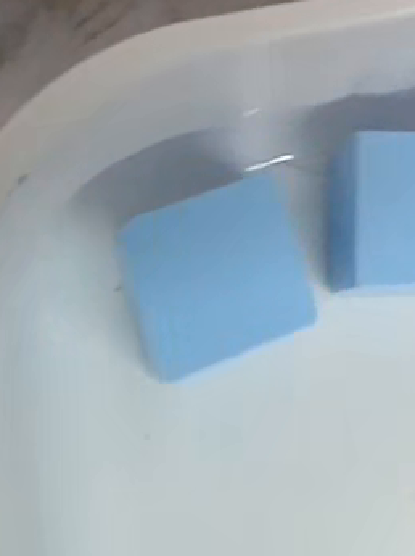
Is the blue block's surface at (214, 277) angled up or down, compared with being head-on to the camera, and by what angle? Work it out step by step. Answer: Normal (right, down, forward): [0.07, -0.03, -1.00]
Result: 1° up
